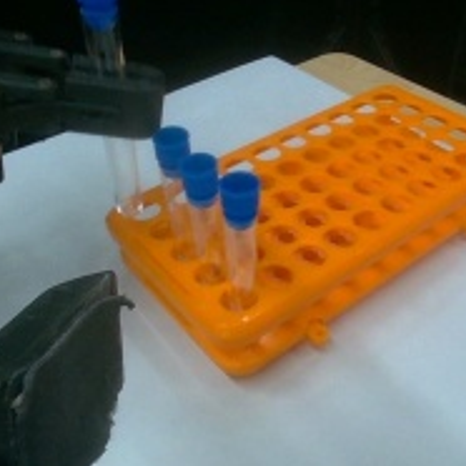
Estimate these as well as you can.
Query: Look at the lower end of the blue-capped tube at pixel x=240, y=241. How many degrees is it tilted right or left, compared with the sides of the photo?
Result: 1° right
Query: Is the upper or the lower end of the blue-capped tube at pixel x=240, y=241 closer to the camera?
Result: upper
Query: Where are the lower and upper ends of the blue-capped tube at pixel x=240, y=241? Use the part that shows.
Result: x=241, y=309 and x=239, y=171
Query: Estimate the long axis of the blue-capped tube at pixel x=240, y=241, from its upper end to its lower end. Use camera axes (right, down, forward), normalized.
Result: (0.02, 0.69, 0.73)
